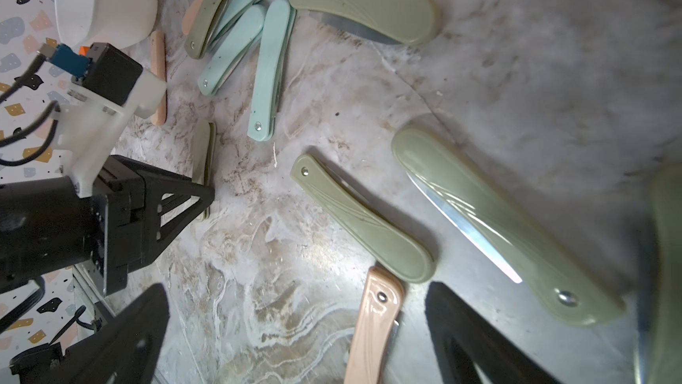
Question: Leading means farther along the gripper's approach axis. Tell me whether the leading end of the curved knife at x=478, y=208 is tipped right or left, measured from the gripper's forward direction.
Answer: Left

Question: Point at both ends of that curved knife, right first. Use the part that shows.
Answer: x=603, y=325 and x=398, y=132

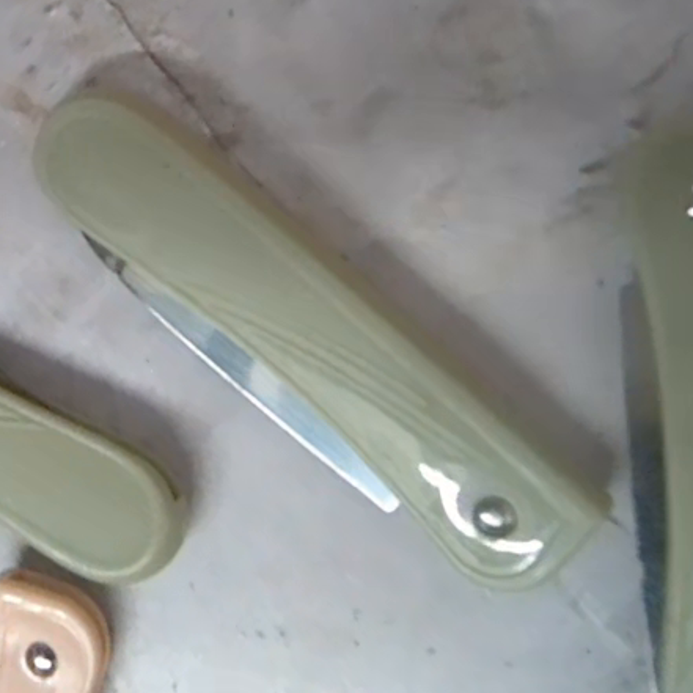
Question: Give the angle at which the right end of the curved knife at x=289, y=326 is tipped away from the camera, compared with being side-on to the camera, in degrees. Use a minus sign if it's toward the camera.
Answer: -4

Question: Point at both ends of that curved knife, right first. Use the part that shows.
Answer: x=560, y=571 and x=53, y=112

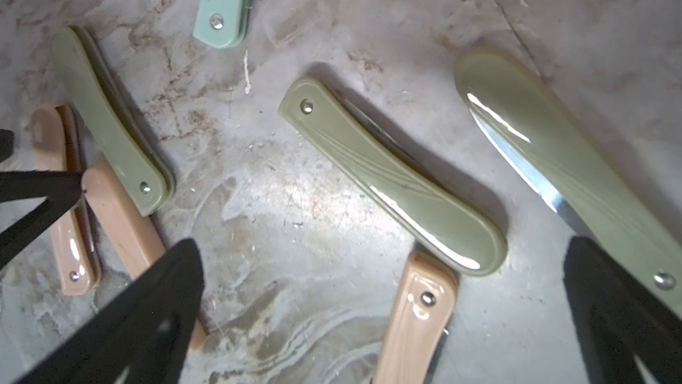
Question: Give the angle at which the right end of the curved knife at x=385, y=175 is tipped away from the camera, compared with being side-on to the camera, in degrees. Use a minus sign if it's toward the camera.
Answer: -3

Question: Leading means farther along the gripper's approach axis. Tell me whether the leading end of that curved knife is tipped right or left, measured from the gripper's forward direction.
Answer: Left

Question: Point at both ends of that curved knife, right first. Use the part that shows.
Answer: x=497, y=271 and x=287, y=90

